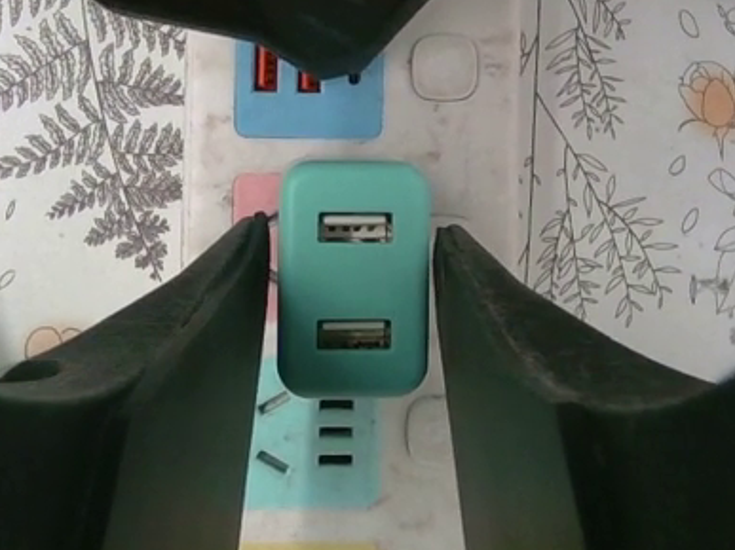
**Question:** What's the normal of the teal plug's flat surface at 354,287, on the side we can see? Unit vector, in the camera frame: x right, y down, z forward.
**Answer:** [0.06, 0.16, -0.99]

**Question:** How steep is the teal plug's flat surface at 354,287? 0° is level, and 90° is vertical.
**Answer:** 1 degree

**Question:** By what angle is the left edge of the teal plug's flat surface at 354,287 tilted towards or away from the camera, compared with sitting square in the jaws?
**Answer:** Towards the camera by 3 degrees

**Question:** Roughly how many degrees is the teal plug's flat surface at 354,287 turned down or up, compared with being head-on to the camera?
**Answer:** Down by 10 degrees

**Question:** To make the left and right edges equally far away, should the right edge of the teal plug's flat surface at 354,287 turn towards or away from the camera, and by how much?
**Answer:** Turn it towards the camera by 2 degrees

